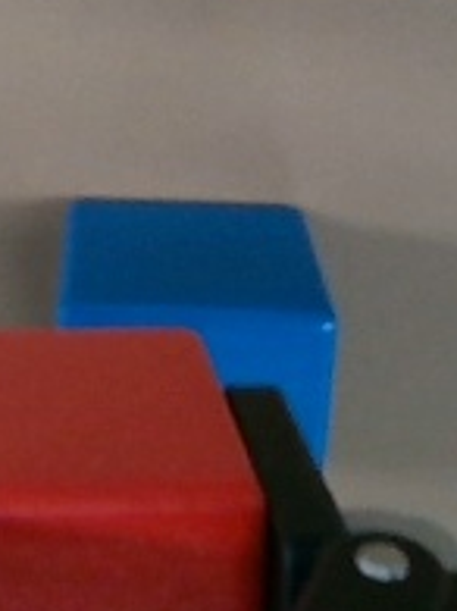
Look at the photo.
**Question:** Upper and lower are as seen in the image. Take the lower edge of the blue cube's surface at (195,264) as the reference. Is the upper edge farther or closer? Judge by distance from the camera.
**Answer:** Farther.

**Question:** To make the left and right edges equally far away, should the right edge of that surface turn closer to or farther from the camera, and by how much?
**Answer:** Turn it closer to the camera by 7°.

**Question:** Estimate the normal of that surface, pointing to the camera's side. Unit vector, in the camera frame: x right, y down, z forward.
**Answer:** [0.07, -0.87, -0.49]

